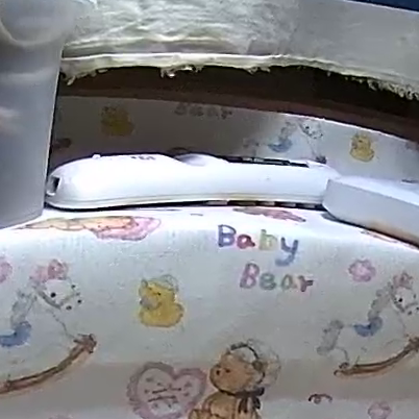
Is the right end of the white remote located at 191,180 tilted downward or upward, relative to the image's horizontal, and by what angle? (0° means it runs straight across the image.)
0°
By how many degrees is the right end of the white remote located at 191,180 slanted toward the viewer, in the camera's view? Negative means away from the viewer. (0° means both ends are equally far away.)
-27
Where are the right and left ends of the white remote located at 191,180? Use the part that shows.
335,189 and 46,188
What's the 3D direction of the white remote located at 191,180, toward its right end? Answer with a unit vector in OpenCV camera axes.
(0.89, 0.01, 0.46)
